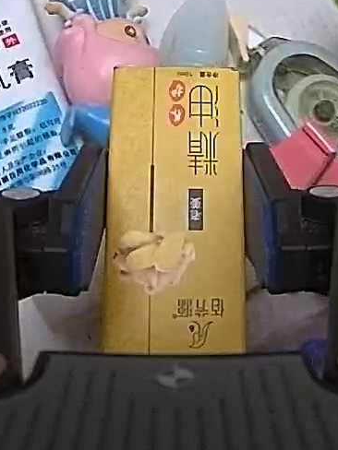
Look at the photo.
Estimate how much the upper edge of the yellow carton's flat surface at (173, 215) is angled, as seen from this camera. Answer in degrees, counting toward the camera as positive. -17
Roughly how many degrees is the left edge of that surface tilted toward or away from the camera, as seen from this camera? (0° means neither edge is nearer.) toward the camera by 4 degrees
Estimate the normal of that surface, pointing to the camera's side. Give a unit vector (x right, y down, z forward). [0.05, -0.28, -0.96]
